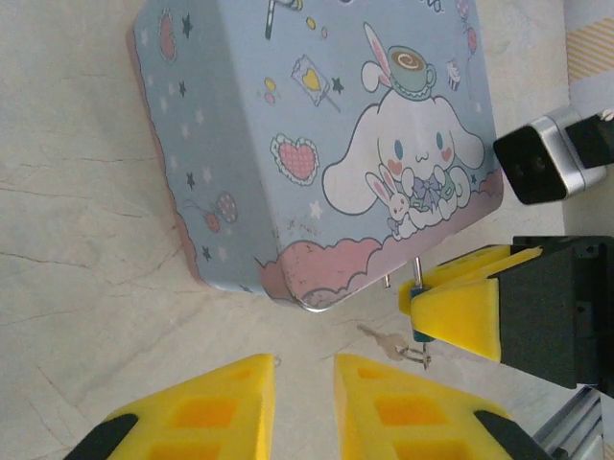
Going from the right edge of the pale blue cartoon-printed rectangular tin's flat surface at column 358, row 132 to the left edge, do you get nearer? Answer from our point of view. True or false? True.
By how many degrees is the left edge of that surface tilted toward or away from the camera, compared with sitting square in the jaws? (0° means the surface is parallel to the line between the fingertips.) 38 deg toward.
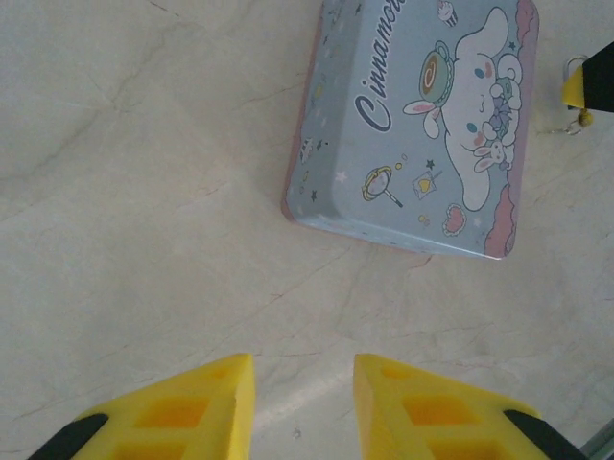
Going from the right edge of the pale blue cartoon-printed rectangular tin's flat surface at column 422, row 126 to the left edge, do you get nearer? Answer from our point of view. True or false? True.
